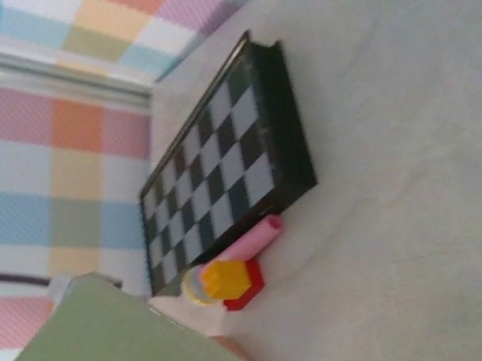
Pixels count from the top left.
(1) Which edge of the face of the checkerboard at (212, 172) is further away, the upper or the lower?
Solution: Upper
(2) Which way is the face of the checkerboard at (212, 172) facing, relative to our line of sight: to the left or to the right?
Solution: Left
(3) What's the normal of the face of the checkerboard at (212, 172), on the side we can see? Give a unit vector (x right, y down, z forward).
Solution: (-0.85, -0.11, -0.51)
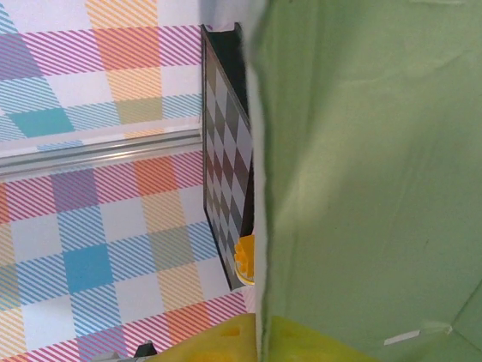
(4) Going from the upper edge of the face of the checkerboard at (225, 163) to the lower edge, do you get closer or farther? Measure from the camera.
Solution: Farther
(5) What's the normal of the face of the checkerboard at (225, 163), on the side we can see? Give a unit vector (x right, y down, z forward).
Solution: (-0.95, 0.19, -0.26)
